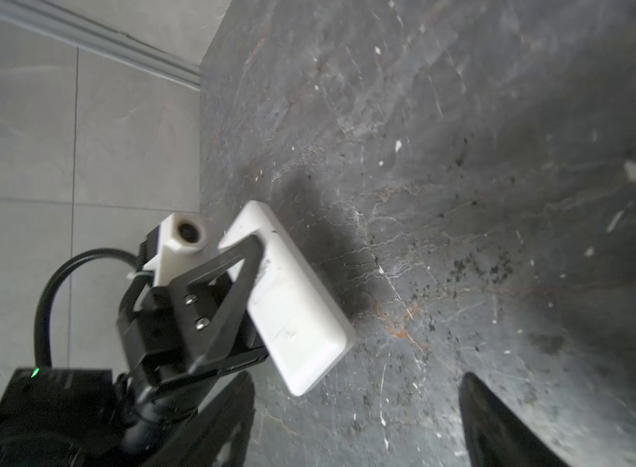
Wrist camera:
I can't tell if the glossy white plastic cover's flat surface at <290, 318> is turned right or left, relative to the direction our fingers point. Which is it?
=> Left.
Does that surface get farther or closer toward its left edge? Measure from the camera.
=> Farther.
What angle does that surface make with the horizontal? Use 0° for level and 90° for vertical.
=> 18°.
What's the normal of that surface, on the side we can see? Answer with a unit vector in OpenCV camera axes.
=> [-0.60, -0.14, -0.79]
